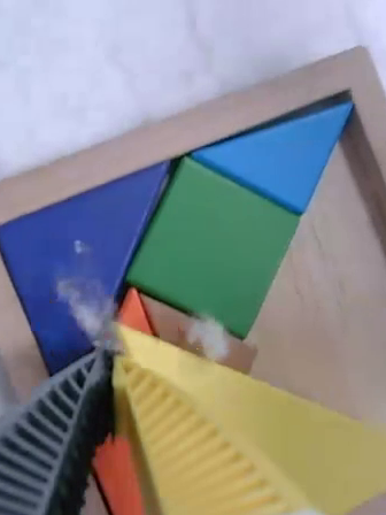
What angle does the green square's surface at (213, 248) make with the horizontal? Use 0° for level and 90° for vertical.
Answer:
2 degrees
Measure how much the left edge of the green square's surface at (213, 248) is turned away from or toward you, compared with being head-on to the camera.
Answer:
toward me by 14 degrees
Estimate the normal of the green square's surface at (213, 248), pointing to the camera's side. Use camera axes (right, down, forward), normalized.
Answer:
(0.21, -0.07, -0.98)
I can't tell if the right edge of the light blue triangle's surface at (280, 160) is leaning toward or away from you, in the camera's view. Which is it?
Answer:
away from me
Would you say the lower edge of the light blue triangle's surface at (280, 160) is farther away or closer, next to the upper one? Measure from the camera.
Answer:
closer
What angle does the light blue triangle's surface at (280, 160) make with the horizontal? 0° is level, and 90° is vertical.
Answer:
2 degrees
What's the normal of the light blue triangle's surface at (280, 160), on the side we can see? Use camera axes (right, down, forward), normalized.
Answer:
(0.23, -0.13, -0.96)
